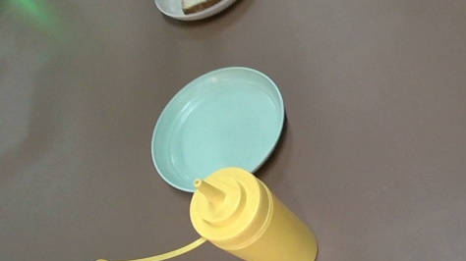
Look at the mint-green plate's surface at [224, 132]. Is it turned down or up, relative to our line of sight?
up
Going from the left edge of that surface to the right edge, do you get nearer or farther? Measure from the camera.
nearer
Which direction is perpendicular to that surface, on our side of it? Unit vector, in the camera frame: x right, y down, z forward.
x=-0.44, y=-0.49, z=-0.75
